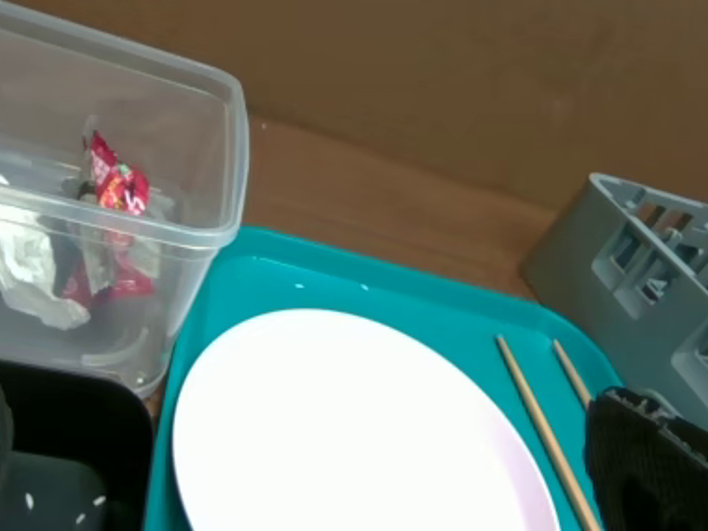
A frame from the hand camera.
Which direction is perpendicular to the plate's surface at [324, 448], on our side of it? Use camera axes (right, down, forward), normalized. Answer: x=0.41, y=-0.73, z=-0.54
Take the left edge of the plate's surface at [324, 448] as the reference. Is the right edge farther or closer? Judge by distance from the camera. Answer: Farther.
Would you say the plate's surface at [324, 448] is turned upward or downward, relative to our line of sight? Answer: Up.
